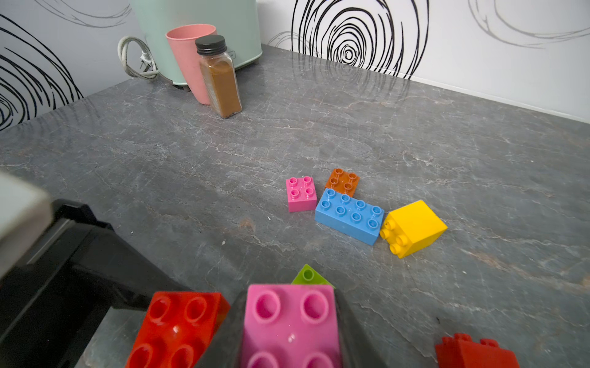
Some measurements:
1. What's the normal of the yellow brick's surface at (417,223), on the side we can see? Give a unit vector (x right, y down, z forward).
[-0.02, -0.66, -0.75]
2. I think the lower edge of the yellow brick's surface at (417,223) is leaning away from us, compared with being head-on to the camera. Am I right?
No.
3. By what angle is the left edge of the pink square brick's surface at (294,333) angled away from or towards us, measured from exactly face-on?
Away from us by 1 degree.
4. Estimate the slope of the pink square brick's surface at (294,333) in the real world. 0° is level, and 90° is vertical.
11 degrees.
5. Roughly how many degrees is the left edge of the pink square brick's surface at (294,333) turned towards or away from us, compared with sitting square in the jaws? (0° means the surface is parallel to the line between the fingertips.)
Away from us by 2 degrees.
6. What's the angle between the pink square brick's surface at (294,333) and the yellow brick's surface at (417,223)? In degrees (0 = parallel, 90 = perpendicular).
11 degrees.
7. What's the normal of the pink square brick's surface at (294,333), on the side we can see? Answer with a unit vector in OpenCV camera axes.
[-0.01, -0.50, -0.86]
